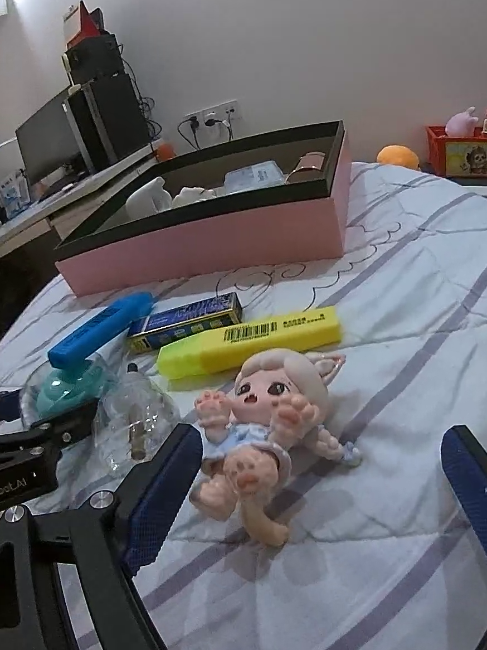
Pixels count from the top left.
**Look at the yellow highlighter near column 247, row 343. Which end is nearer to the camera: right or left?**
The right end.

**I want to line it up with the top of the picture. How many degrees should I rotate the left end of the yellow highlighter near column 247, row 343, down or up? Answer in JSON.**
{"turn": "up", "degrees": 14}

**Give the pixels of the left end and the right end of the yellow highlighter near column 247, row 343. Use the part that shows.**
column 157, row 366 and column 339, row 320

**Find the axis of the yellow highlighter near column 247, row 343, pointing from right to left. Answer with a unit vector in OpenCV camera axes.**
x=-0.95, y=0.24, z=0.22

